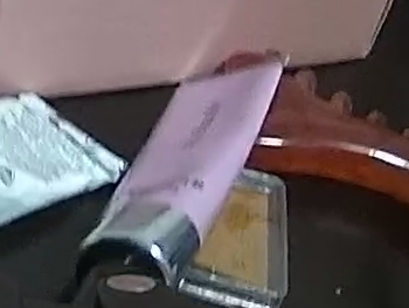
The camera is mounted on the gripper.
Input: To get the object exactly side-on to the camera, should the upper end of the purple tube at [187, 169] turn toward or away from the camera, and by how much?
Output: turn it toward the camera by 59 degrees
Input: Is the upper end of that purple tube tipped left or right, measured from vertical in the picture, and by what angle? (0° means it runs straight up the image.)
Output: right by 34 degrees
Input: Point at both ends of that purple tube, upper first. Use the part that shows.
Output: [264, 47] and [102, 286]
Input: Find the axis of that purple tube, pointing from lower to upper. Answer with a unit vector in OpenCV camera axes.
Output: (0.29, -0.43, 0.85)
